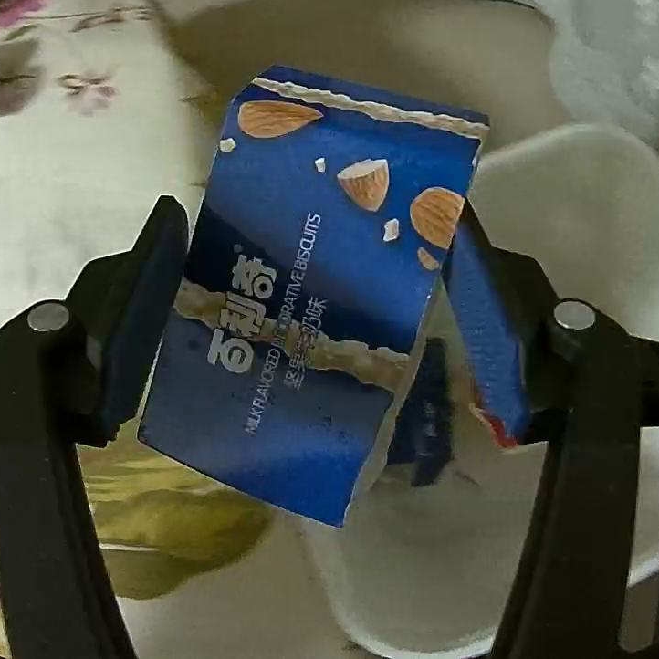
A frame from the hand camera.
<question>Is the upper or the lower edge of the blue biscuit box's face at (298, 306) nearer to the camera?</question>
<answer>upper</answer>
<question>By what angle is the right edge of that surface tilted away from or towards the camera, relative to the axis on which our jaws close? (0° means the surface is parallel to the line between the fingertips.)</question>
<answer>15 degrees towards</answer>
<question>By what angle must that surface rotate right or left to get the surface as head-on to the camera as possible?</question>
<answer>turn it 17 degrees right</answer>
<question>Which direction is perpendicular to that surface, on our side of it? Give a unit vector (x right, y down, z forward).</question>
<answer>x=-0.23, y=0.19, z=-0.95</answer>
